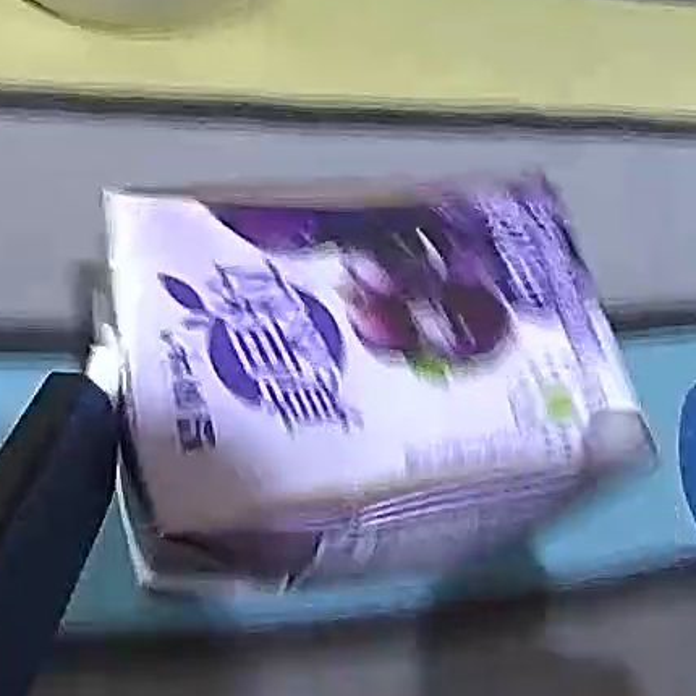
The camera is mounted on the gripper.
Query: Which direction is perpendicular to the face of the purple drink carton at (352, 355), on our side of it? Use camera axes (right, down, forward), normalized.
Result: [0.19, -0.46, -0.87]
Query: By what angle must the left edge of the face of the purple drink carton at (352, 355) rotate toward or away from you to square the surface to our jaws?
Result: turn it away from me by 13°
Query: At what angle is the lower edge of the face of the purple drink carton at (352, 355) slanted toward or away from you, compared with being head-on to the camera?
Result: toward by 28°
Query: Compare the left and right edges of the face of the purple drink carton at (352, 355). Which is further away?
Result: right
